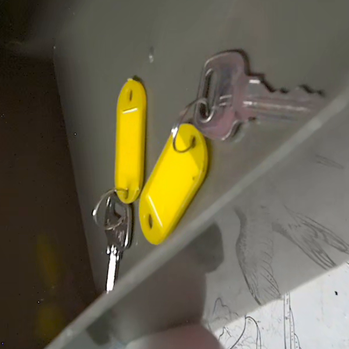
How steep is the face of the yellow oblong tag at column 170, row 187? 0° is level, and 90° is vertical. 7 degrees
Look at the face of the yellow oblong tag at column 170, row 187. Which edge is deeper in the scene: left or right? left
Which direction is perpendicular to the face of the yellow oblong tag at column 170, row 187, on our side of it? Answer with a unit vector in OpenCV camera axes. (-0.82, 0.06, -0.58)
